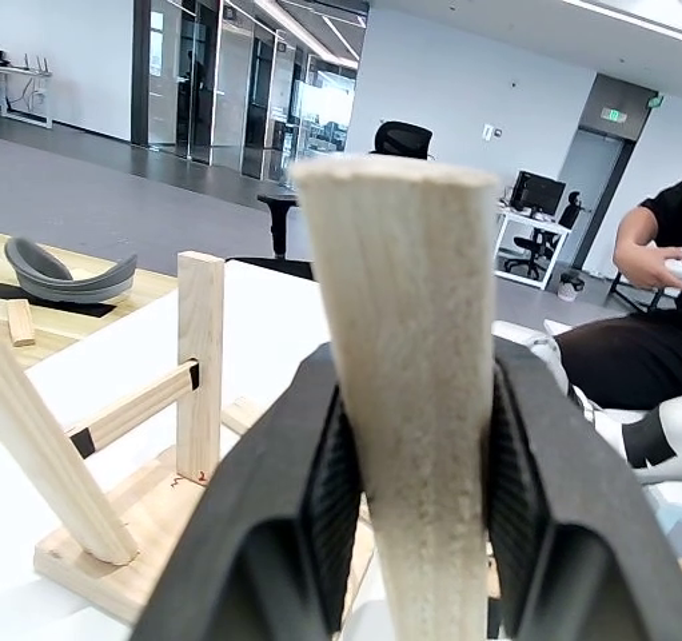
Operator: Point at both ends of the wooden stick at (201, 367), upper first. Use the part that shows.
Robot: (202, 254) and (199, 485)
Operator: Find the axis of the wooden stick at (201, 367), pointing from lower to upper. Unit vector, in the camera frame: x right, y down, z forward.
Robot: (0.16, -0.86, -0.48)
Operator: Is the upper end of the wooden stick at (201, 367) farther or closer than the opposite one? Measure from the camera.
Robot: Closer
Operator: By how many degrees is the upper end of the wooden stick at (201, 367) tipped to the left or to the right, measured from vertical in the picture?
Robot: Right by 1 degree
